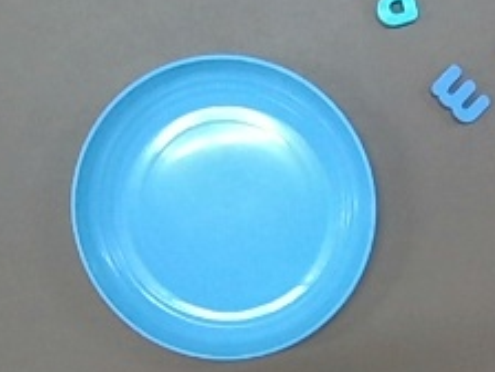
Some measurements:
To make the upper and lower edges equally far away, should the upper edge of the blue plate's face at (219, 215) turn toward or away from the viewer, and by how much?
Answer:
Turn it away from the viewer by 4 degrees
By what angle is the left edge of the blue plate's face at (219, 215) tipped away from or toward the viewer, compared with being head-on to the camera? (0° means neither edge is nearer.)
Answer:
Away by 5 degrees
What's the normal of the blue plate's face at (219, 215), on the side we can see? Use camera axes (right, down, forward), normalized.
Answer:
x=-0.06, y=0.04, z=-1.00
